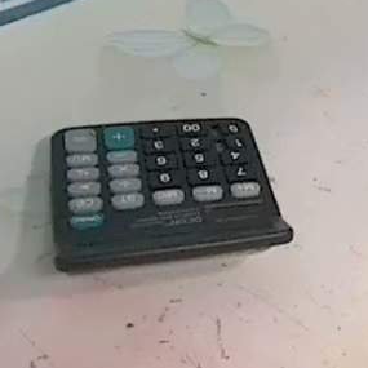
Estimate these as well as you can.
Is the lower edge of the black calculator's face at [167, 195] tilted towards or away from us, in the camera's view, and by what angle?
towards by 54°

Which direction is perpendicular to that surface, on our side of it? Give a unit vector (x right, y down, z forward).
x=0.01, y=-0.81, z=-0.58

